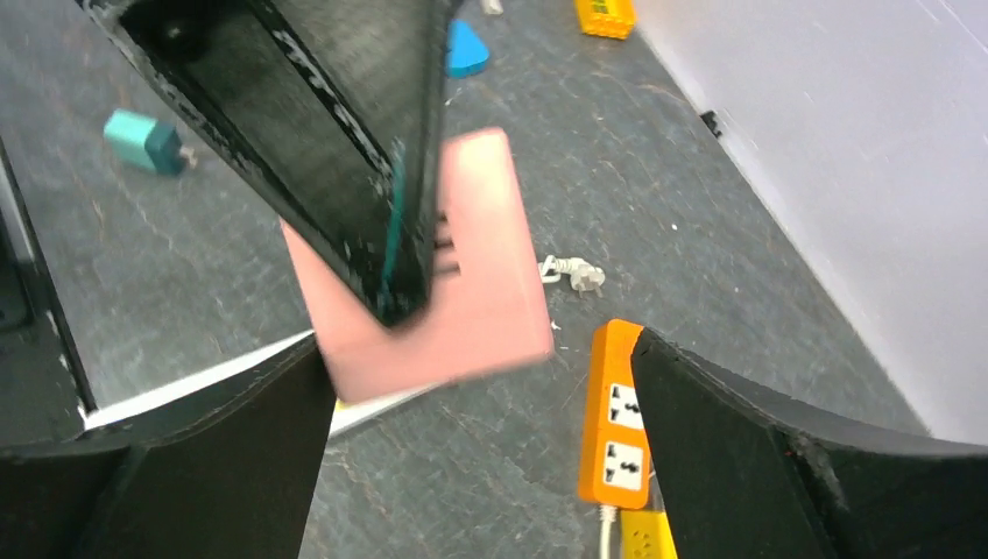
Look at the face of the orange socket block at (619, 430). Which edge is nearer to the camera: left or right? the left edge
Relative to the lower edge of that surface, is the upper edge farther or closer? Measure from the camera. farther
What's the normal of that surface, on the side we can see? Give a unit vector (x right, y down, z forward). x=0.25, y=-0.39, z=-0.89
